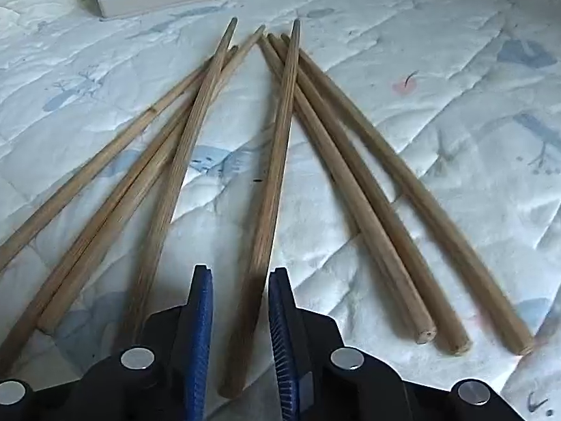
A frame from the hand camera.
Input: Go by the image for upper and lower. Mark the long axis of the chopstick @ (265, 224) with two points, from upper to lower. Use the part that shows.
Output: (295, 48) and (230, 398)
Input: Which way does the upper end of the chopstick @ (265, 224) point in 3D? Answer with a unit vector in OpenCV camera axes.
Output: (0.12, -0.76, 0.64)
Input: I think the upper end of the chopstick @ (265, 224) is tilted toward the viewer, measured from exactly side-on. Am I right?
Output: no
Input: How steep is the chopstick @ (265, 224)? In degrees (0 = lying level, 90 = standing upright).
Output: 2°
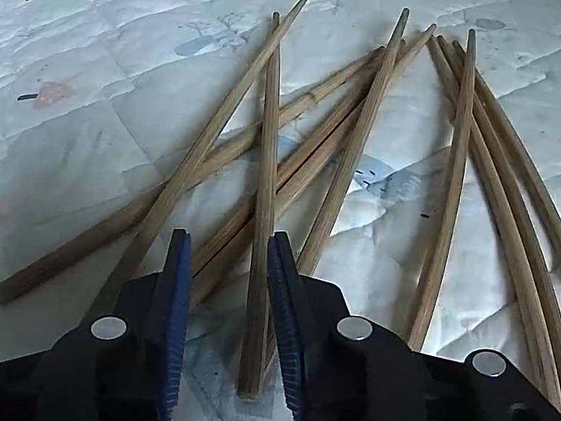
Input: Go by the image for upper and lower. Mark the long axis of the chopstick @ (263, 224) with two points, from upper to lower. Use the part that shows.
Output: (273, 48) and (248, 398)
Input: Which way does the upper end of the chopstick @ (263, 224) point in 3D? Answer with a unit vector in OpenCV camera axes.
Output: (0.03, -0.76, 0.65)
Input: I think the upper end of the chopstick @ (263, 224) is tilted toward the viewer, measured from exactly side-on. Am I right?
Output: no
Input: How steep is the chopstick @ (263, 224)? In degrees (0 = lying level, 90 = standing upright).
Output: 0°
